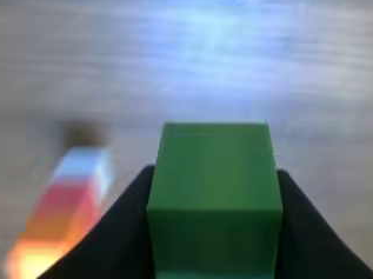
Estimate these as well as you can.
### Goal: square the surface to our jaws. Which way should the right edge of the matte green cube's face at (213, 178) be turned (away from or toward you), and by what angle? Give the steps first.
Normal (right, down, forward): [-0.05, -0.69, -0.72]
Line between the fingertips: [0.99, 0.02, -0.15]
Result: Turn it 2 degrees toward me

